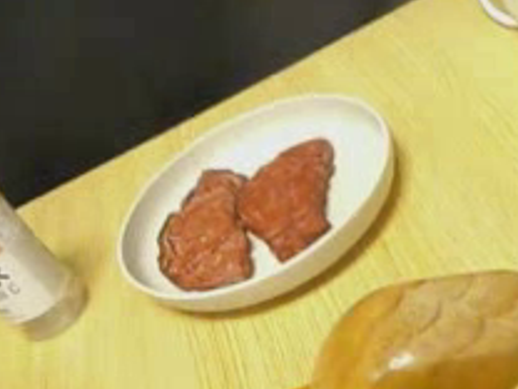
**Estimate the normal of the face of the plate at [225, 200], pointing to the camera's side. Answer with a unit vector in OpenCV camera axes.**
x=-0.51, y=-0.68, z=-0.53

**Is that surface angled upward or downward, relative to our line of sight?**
up

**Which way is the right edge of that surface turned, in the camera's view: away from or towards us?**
towards

